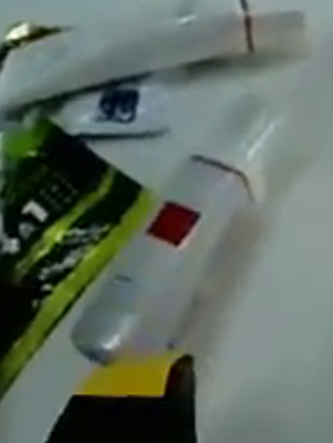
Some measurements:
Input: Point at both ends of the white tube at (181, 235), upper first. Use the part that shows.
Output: (273, 109) and (100, 366)
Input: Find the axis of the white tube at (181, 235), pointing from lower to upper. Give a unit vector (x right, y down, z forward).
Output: [0.56, -0.73, 0.39]
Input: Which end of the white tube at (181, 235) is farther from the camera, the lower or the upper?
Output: Upper.
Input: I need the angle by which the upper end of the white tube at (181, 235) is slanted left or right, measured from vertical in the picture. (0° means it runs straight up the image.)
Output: Right by 34 deg.
